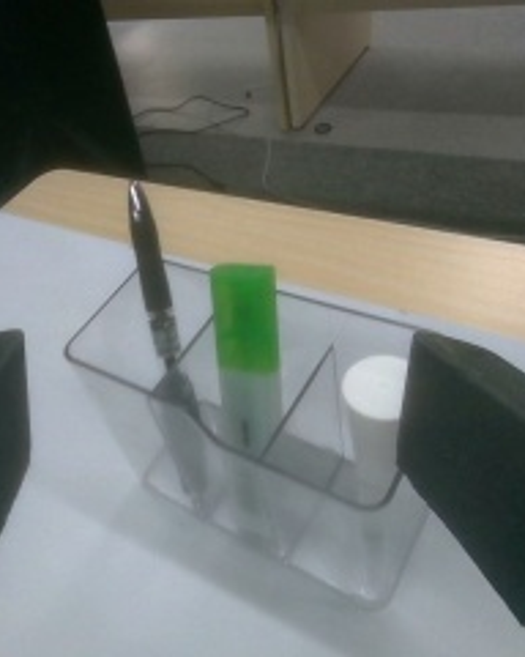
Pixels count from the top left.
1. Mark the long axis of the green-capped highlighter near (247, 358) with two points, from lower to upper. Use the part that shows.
(252, 455) and (242, 262)
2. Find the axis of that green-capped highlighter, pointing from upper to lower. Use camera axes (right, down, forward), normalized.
[0.04, 0.95, 0.32]
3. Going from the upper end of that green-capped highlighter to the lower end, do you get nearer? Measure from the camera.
no
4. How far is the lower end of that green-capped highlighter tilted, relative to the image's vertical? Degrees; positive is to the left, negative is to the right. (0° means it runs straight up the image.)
-3
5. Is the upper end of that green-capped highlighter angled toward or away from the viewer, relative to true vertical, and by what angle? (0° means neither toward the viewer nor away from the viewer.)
away by 27°
